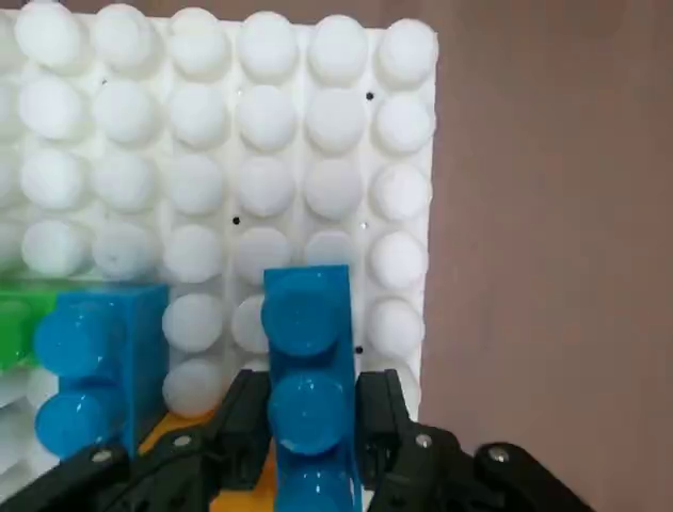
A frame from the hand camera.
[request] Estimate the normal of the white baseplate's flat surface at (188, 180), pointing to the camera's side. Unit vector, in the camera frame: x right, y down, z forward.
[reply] x=0.01, y=0.06, z=-1.00
